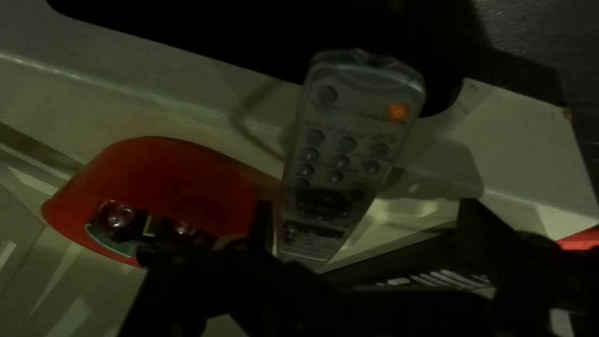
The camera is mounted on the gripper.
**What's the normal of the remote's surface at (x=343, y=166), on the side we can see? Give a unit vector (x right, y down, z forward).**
[-0.15, 0.74, -0.66]

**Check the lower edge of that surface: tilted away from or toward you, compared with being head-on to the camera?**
away

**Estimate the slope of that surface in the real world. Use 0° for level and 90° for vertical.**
6°

